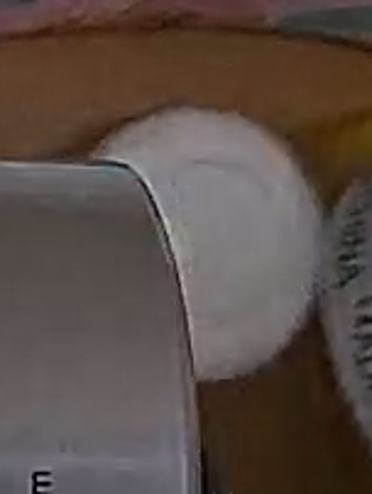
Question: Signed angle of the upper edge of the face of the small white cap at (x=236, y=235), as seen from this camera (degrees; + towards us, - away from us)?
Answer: -5

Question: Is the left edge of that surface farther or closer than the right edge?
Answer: Closer.

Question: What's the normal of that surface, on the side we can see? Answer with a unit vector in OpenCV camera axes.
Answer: x=0.37, y=-0.08, z=-0.93

